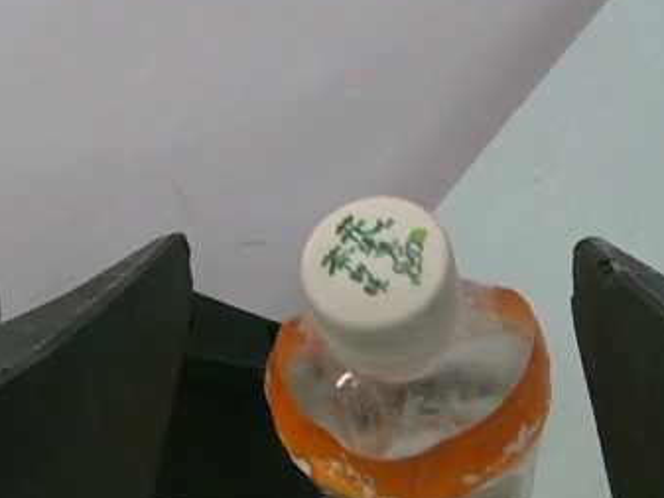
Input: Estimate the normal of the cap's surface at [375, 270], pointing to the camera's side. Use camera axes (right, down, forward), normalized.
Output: (-0.19, -0.38, -0.90)
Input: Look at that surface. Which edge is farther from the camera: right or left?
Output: Left
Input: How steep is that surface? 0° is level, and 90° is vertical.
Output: 35 degrees
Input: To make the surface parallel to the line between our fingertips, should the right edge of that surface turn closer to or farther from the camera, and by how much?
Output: Turn it 7 degrees farther from the camera
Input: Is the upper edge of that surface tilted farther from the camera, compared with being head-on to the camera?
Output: Yes
